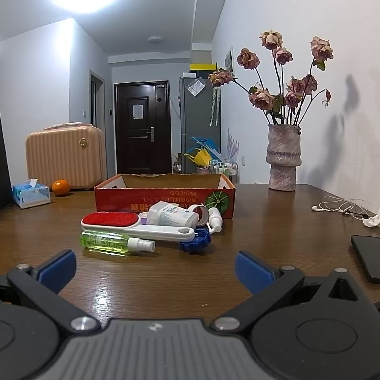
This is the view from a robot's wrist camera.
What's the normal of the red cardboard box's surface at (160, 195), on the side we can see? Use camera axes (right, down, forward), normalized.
[0.00, 0.25, -0.97]
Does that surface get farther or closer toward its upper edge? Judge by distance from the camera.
Closer
